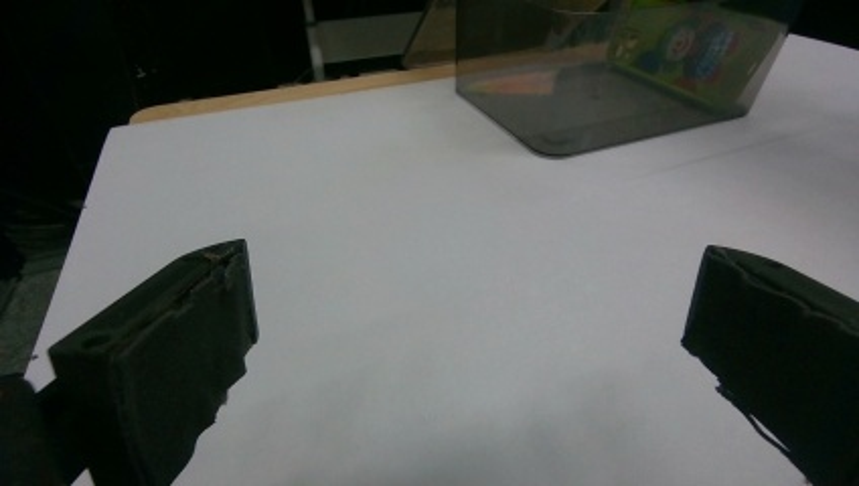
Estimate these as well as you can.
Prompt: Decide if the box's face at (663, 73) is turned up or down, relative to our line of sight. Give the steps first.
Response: Normal (right, down, forward): [0.40, 0.59, -0.70]
Result: Down.

